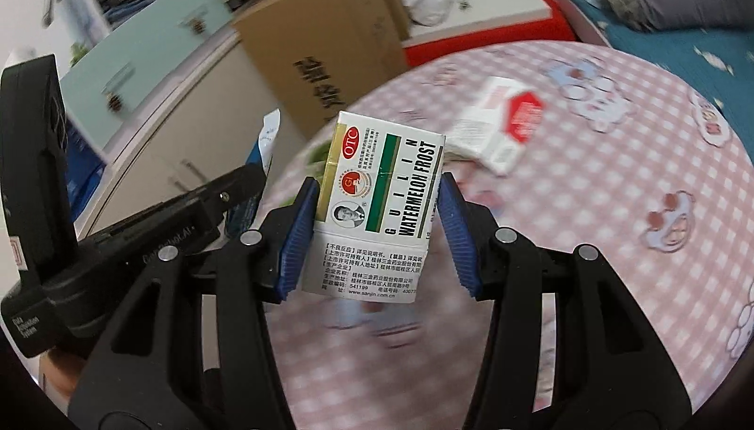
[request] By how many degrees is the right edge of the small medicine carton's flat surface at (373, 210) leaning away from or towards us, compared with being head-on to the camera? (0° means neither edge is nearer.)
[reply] 8° away from us
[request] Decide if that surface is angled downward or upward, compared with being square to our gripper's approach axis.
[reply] upward
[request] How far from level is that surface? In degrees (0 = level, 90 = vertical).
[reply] 51°
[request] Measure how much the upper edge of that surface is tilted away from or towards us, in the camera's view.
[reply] 9° towards us
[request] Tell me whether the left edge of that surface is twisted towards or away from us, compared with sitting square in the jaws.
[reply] towards us
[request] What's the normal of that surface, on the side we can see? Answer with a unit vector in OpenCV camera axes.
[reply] x=0.15, y=0.17, z=-0.97
